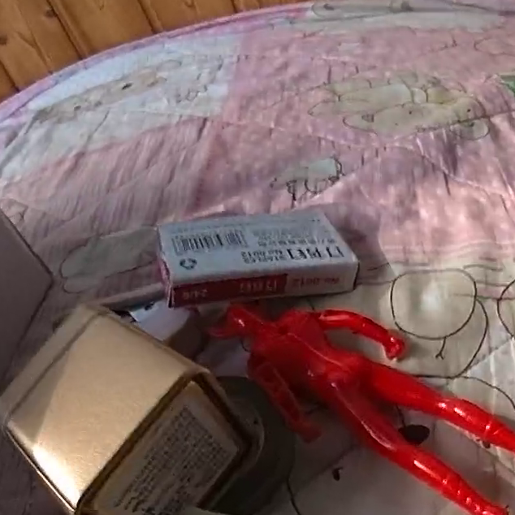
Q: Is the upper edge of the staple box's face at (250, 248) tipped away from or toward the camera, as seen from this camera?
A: away
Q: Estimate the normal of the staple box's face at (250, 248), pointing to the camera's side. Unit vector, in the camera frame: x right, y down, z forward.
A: x=0.09, y=-0.80, z=-0.60
